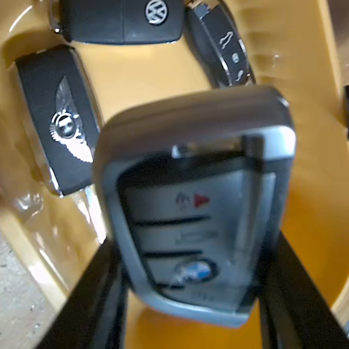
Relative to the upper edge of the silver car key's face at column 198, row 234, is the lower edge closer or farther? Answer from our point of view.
Farther
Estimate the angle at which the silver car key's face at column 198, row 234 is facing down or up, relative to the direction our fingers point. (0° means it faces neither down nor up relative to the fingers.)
Down by 1 deg
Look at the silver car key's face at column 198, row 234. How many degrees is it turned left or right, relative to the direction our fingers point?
0 deg
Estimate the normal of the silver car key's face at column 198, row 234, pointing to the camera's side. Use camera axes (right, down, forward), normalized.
x=-0.03, y=0.72, z=-0.70
